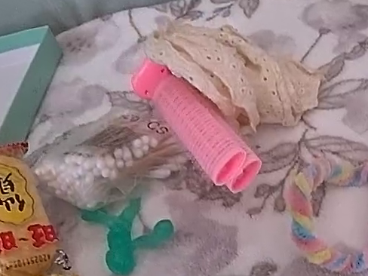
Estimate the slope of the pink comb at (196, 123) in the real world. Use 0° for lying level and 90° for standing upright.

2°

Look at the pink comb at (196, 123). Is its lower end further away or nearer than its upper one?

nearer

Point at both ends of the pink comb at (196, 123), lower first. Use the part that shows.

(248, 185) and (144, 63)

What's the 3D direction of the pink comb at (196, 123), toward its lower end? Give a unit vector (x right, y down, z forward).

(0.42, 0.54, -0.73)

